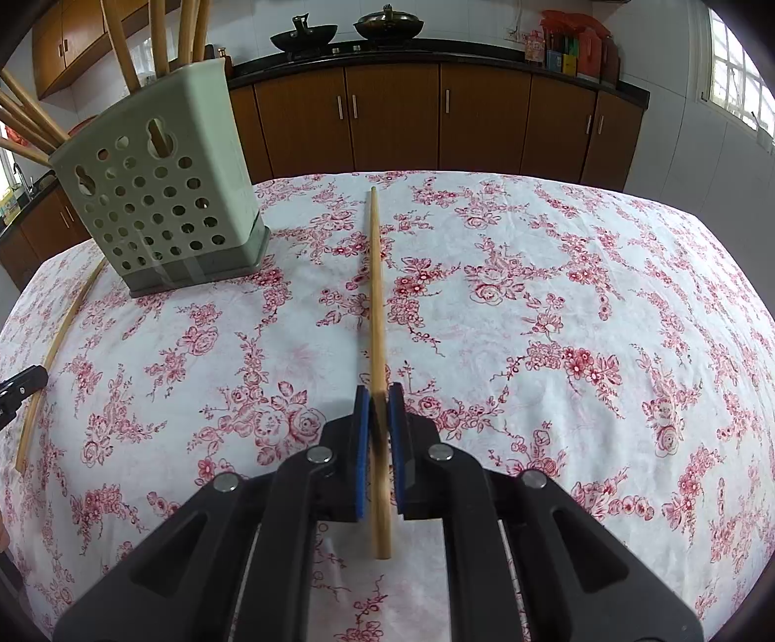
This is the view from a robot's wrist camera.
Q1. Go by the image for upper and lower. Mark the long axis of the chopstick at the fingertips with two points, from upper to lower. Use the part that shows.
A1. (x=374, y=187) and (x=382, y=558)

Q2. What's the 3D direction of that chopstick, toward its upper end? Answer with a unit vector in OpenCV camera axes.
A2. x=-0.04, y=-0.77, z=0.64

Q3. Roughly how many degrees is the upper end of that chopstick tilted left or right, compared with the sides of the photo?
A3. left by 1°

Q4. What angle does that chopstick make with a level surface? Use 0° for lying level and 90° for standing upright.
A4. 0°

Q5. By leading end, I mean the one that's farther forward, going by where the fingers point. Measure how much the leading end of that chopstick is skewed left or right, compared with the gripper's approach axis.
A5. left by 1°

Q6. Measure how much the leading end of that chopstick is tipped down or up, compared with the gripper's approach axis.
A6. up by 36°

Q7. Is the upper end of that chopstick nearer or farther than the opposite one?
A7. farther

